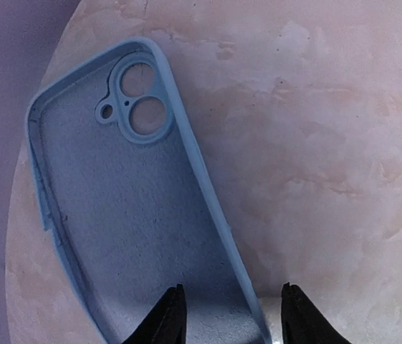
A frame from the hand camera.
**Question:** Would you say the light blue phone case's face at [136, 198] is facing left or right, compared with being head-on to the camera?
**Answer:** left

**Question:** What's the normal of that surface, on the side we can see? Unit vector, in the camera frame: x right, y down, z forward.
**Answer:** [-0.14, 0.01, -0.99]

